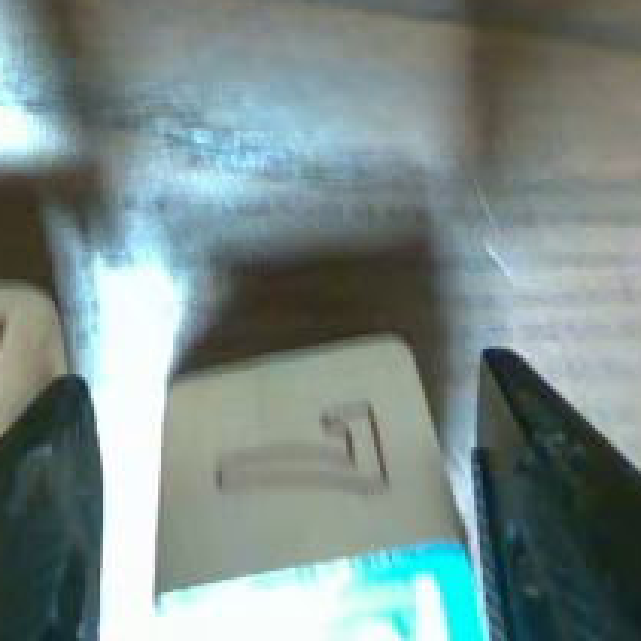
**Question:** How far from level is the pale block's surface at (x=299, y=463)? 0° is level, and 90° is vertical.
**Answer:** 89°

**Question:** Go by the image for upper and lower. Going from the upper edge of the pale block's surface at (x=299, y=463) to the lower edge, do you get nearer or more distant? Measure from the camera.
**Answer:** nearer

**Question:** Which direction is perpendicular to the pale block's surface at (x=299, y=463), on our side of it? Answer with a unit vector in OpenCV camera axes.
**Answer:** [-0.13, -0.80, -0.59]

